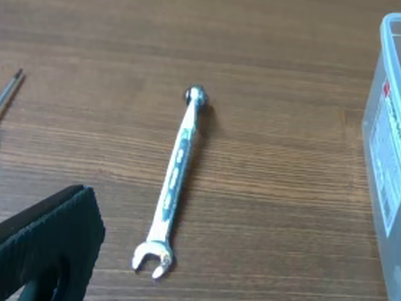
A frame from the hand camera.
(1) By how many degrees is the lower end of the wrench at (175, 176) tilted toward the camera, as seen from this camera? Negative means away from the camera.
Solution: 36
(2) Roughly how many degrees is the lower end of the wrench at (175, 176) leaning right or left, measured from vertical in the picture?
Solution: 15 deg left.
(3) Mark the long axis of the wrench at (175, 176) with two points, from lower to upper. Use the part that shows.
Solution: (148, 277) and (199, 85)
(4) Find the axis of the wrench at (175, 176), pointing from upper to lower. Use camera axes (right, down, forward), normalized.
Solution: x=-0.16, y=0.77, z=-0.62
